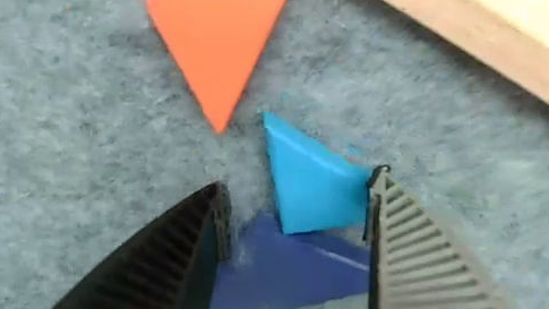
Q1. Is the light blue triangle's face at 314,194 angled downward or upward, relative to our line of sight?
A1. Downward.

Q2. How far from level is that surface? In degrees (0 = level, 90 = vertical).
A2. 4 degrees.

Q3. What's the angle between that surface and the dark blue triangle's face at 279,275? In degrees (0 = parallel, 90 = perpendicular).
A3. 3 degrees.

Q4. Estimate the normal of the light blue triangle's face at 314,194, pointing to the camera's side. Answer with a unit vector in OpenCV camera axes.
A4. x=0.00, y=0.51, z=-0.86

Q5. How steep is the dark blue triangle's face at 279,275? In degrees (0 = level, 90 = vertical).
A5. 3 degrees.

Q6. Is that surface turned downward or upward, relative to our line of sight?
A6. Downward.

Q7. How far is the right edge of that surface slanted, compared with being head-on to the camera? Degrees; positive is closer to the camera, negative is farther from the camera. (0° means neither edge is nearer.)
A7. 3

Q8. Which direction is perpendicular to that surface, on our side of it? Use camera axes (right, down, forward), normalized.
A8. x=-0.04, y=0.55, z=-0.84

